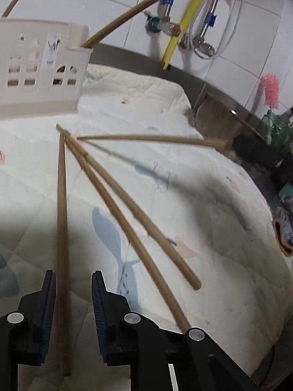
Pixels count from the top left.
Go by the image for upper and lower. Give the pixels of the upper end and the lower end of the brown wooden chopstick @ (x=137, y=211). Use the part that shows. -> (x=68, y=137) and (x=198, y=289)
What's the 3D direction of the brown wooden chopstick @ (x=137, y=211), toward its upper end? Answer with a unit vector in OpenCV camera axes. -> x=-0.65, y=-0.69, z=0.33
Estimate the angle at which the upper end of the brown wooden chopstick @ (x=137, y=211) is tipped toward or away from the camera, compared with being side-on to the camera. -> away by 23 degrees
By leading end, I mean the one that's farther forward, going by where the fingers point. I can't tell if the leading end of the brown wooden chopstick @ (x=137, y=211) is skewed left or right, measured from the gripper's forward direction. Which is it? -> left
